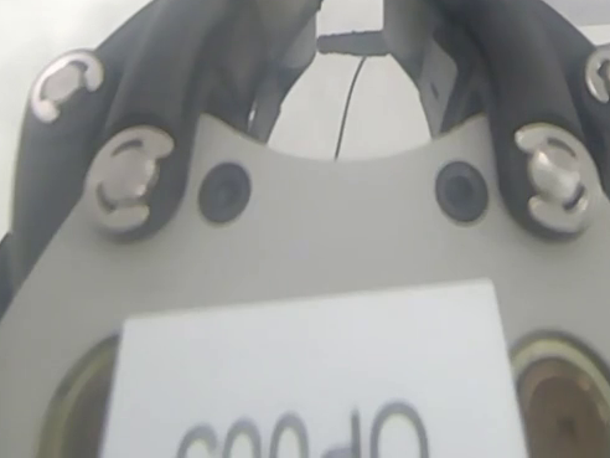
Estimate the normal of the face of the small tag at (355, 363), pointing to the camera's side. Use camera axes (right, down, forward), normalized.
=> x=-0.07, y=-0.36, z=-0.93
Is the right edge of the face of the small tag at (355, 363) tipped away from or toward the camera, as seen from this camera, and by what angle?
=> 1 deg toward
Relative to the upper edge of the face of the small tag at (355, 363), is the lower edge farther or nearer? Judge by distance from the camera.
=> nearer
